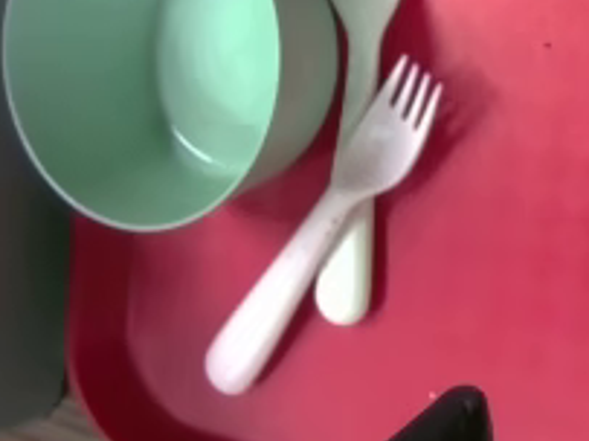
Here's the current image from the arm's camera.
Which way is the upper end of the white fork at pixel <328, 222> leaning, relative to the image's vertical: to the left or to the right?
right
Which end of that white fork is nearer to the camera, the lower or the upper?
upper
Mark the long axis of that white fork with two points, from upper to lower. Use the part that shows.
<432, 75> and <212, 386>
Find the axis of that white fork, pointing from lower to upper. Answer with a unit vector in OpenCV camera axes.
[0.45, -0.71, -0.54]
